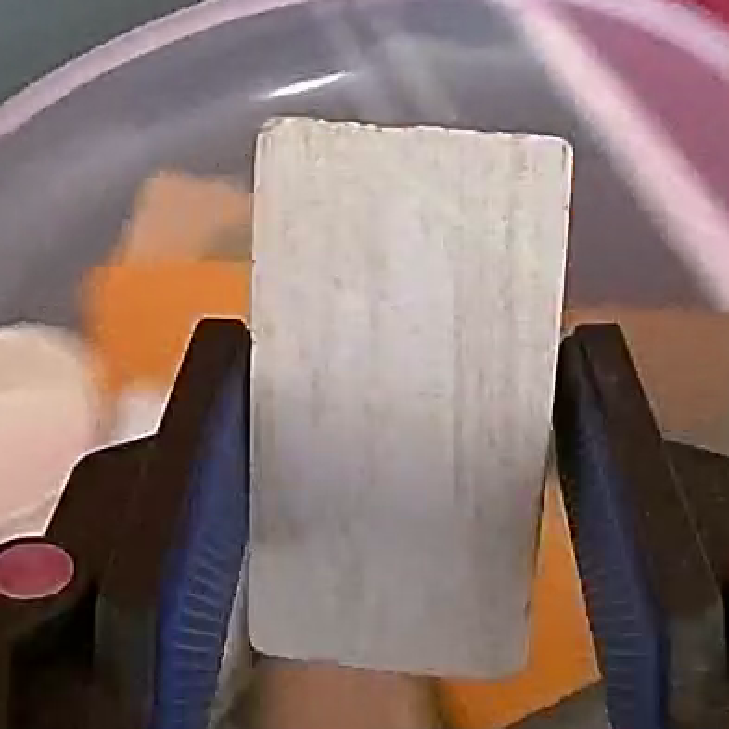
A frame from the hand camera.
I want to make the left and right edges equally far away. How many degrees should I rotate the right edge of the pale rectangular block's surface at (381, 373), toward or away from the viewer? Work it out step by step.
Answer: Normal (right, down, forward): (-0.14, 0.30, -0.94)
Result: turn it 8 degrees away from the viewer
